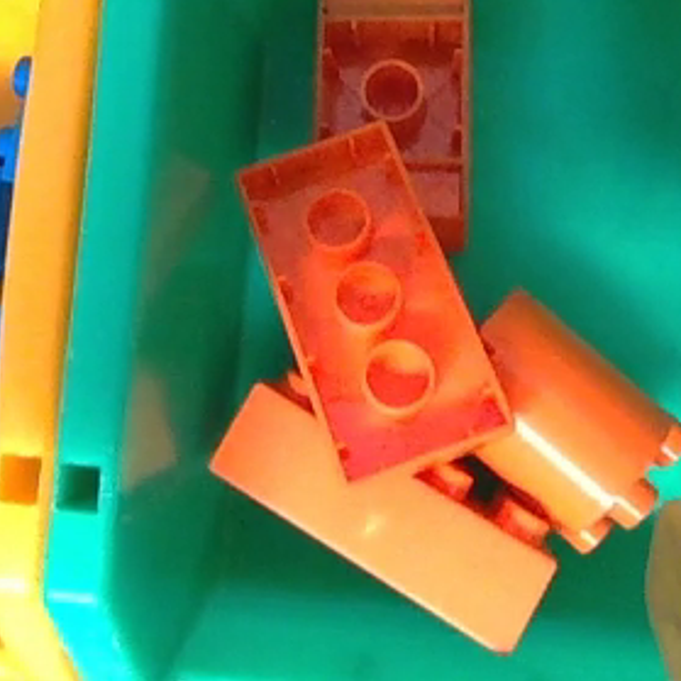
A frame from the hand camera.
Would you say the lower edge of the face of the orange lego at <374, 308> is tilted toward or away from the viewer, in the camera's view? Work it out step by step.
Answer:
Normal (right, down, forward): x=-0.07, y=-0.20, z=-0.98
Result: Toward the viewer
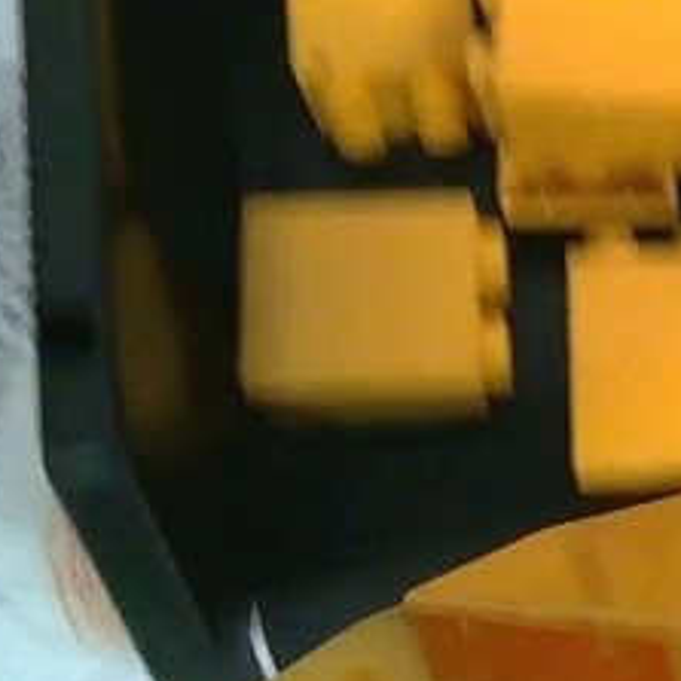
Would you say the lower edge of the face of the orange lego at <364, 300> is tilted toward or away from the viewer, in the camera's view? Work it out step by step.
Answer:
Normal (right, down, forward): x=-0.15, y=-0.18, z=-0.97
Result: Toward the viewer
